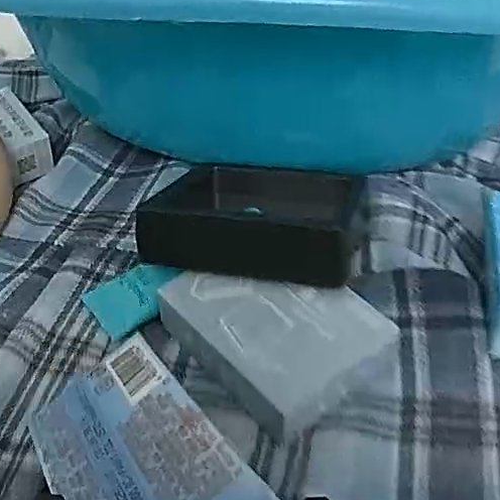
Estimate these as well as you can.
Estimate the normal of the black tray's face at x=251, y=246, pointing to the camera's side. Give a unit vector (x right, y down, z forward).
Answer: (-0.21, 0.21, -0.96)
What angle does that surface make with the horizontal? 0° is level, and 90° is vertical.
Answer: 63 deg
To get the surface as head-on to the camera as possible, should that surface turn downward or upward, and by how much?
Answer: turn it up by 12 deg
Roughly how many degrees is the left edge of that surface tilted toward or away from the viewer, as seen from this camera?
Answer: away by 12 deg
